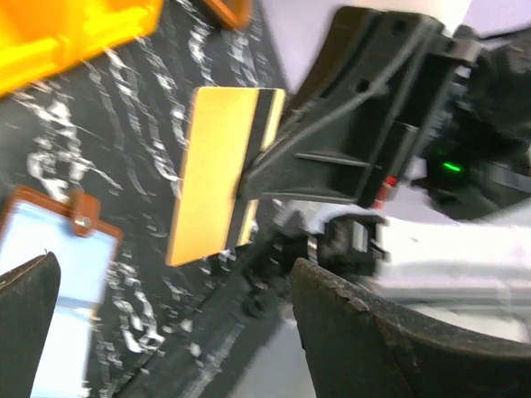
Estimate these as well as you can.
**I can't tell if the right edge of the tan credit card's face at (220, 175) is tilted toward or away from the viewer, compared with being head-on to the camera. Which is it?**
away from the viewer

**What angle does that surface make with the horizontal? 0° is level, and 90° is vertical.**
33 degrees

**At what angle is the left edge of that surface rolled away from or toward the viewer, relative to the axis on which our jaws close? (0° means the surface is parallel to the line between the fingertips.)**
35 degrees toward the viewer

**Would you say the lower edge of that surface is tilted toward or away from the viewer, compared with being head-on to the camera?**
away from the viewer

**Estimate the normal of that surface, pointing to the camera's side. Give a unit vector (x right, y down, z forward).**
x=0.72, y=0.39, z=-0.58

